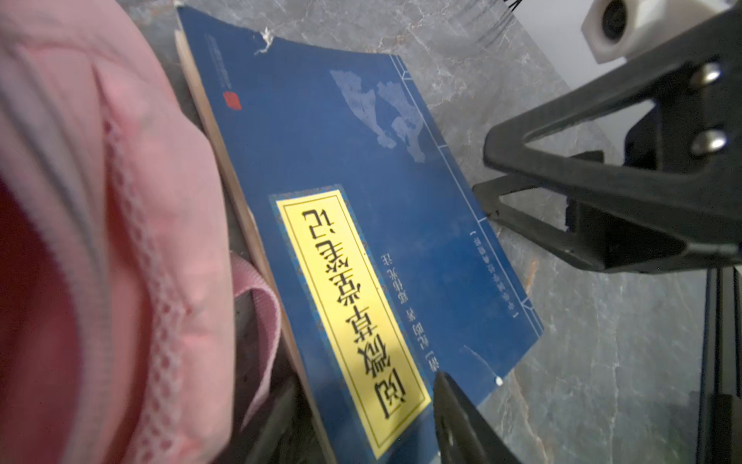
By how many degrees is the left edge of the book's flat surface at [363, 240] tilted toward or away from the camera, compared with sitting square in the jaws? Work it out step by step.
Normal (right, down, forward): [0.46, -0.37, -0.81]
Line between the fingertips: [1.00, 0.00, 0.02]
Result: Toward by 26 deg
